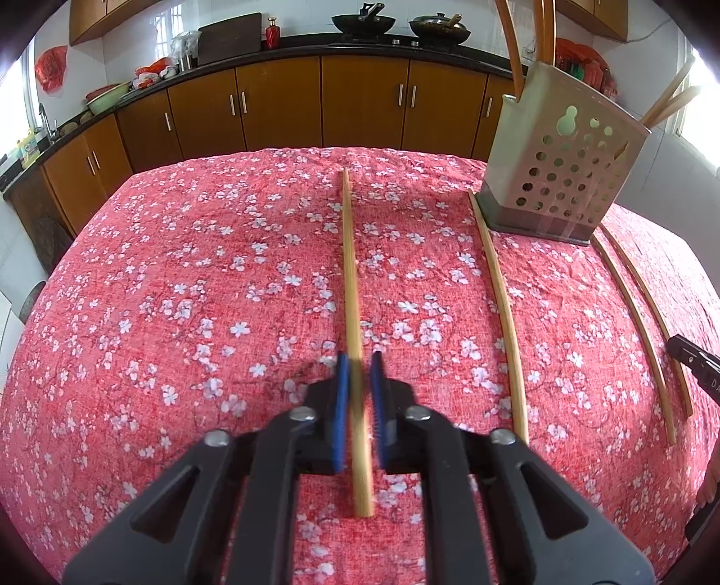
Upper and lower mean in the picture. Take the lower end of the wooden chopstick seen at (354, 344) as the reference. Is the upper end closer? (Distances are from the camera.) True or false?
false
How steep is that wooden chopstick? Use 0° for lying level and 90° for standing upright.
0 degrees
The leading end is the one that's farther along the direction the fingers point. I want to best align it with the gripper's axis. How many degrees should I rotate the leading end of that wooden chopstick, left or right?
turn it 4 degrees right
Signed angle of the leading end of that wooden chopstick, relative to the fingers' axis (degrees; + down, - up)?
-36
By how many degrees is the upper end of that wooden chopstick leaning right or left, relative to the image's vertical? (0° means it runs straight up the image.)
3 degrees left
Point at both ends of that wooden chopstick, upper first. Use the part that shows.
(345, 168) and (365, 517)
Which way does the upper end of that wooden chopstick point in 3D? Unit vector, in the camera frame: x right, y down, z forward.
[-0.06, -0.78, 0.62]
